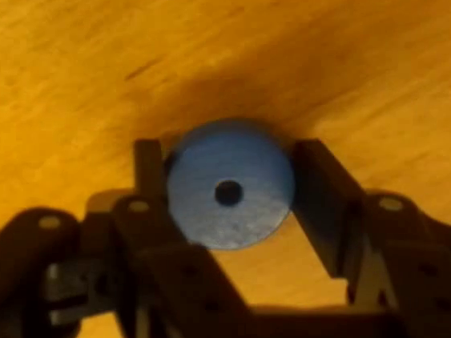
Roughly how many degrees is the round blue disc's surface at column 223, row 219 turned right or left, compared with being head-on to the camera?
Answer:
right by 4°
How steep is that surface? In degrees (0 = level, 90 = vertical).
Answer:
3°
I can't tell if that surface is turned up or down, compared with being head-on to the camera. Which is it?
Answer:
down
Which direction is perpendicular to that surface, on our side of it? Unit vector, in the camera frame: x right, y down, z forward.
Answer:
x=0.07, y=0.36, z=-0.93
